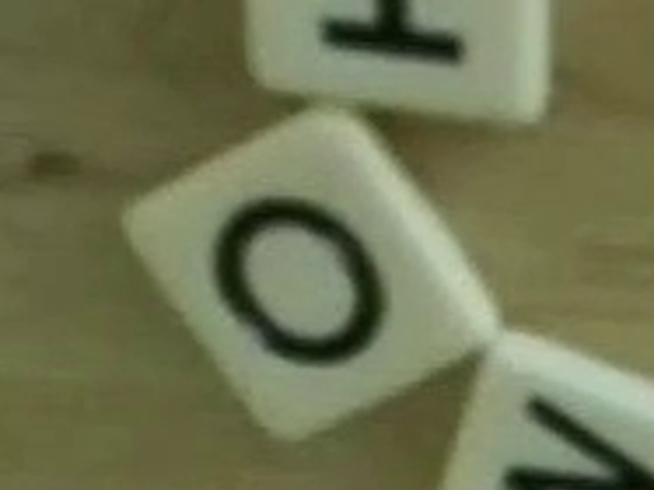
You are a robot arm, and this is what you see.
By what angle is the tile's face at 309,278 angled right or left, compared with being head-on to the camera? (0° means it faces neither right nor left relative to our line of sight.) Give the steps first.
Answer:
Normal (right, down, forward): [-0.31, 0.33, -0.89]
Result: 19 degrees left
